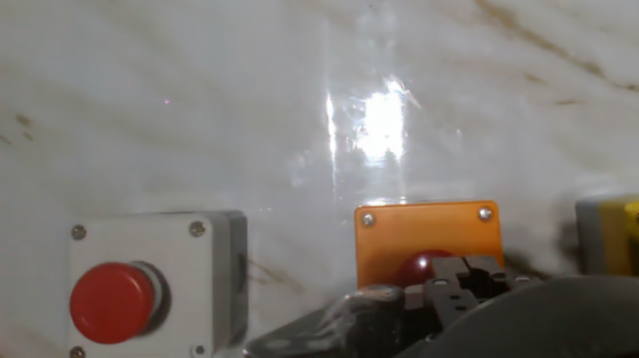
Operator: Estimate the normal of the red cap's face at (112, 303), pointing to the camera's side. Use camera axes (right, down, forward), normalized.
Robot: (-0.07, -0.04, -1.00)
